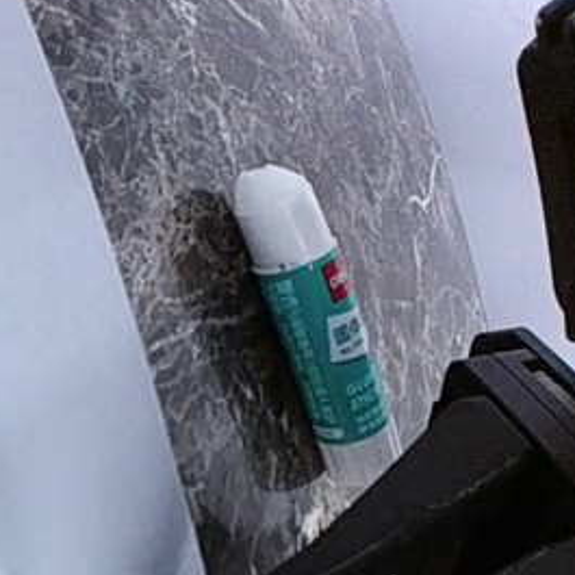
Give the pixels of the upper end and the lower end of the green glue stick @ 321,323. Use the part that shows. 262,165 and 368,484
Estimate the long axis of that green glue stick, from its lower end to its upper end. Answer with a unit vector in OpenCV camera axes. [-0.32, -0.91, -0.27]
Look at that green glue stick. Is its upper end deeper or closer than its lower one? Closer
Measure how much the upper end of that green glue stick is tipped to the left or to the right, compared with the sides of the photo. Left by 18°
